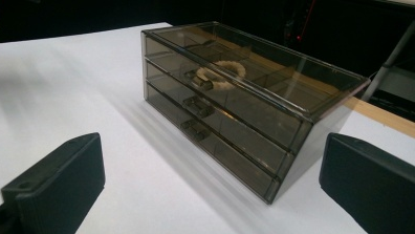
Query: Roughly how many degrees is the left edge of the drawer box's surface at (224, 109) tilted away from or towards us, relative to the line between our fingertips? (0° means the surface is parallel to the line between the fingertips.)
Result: Away by 49°.
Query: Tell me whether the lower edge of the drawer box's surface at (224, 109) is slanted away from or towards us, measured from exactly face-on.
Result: Away.
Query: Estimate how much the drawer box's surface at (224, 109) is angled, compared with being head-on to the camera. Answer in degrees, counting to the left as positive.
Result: 44
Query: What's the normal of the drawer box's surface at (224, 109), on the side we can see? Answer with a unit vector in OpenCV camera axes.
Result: [-0.72, 0.30, -0.63]
